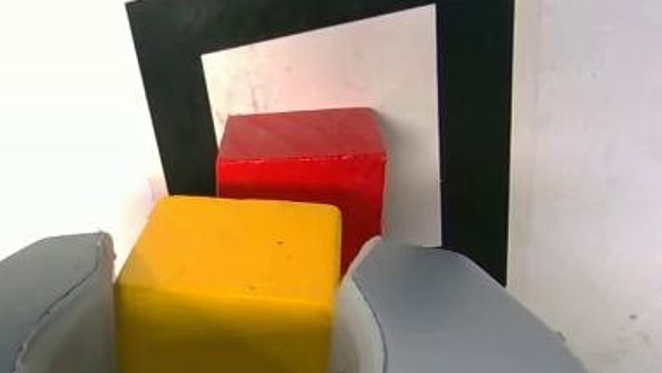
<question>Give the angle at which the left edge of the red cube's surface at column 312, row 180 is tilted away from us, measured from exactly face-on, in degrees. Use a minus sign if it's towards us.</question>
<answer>-3</answer>
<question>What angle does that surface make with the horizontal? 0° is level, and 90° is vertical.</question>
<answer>4 deg</answer>
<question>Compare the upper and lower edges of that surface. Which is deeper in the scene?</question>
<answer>Lower</answer>
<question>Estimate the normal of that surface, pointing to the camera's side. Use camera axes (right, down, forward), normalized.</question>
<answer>[0.07, 0.31, -0.95]</answer>
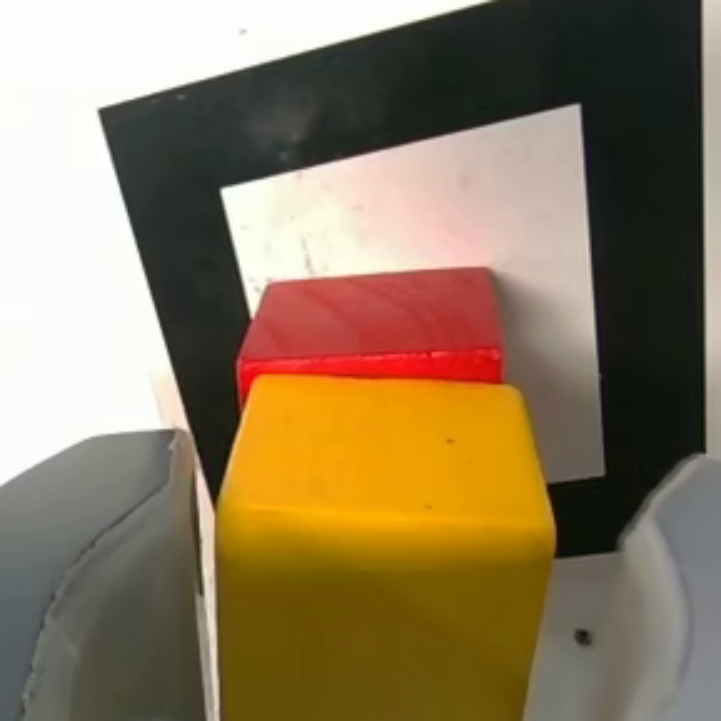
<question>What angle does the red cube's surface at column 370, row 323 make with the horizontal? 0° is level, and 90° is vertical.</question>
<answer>89 deg</answer>
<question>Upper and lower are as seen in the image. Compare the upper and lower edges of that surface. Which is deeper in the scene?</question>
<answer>Upper</answer>
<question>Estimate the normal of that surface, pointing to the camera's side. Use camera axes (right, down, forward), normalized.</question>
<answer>[-0.05, -0.92, -0.40]</answer>
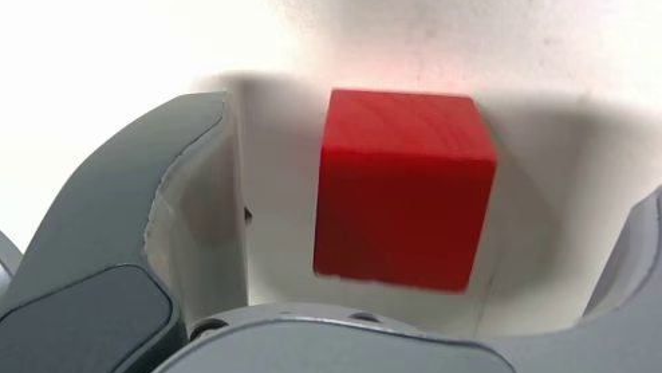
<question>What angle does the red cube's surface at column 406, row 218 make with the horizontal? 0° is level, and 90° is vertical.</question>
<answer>8 deg</answer>
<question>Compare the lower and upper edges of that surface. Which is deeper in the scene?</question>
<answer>Lower</answer>
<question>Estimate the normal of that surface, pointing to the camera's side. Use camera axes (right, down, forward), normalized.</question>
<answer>[0.02, 0.42, -0.91]</answer>
